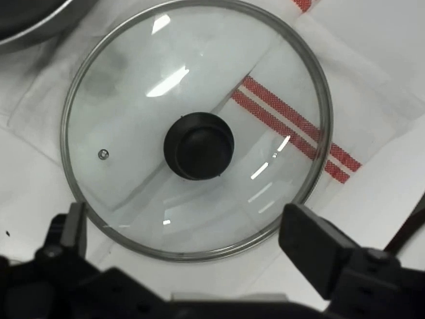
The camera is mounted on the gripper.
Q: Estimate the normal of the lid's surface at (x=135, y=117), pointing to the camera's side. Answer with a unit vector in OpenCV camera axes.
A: x=0.21, y=0.23, z=-0.95
